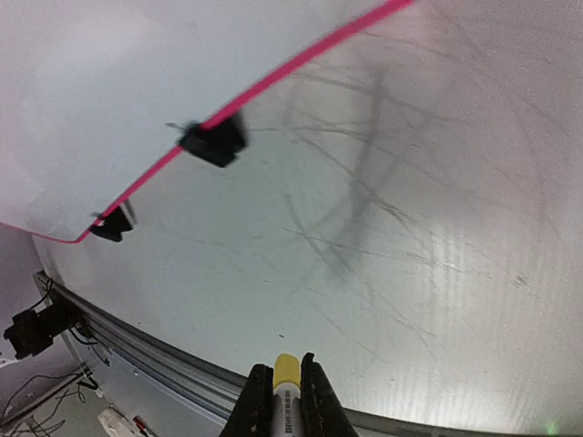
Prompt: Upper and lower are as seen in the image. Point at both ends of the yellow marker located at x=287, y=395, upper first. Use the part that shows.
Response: x=287, y=354 and x=287, y=436

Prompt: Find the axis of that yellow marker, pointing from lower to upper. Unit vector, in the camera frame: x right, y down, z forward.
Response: [-0.01, -0.21, 0.98]

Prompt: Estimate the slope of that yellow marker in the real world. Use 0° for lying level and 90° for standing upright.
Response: 58°.

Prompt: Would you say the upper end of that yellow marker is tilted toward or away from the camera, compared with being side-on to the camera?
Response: Away.

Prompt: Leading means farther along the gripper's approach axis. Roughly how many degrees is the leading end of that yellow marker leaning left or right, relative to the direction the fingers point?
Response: Right by 1°.

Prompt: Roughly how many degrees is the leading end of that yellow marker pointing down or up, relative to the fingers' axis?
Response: Down by 14°.

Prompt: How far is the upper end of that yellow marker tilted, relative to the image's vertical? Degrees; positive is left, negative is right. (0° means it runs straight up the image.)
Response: 0

